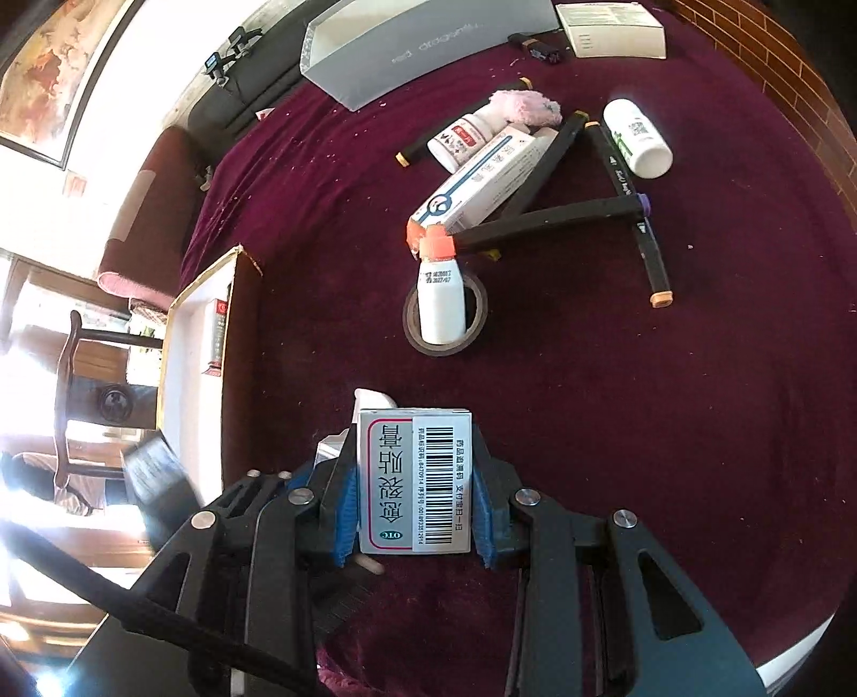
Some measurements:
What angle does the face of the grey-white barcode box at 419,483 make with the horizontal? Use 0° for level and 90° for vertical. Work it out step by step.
Normal (right, down, forward): (0.02, -0.25, -0.97)
Up: (-0.46, -0.19, -0.87)
Result: 28°

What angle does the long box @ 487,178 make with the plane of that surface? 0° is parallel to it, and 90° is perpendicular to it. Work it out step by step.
Ends: right 550,124; left 425,235
Axis, left to right (right, down, forward): (0.71, -0.68, -0.17)
Other normal: (0.02, -0.25, -0.97)
Result: 21°

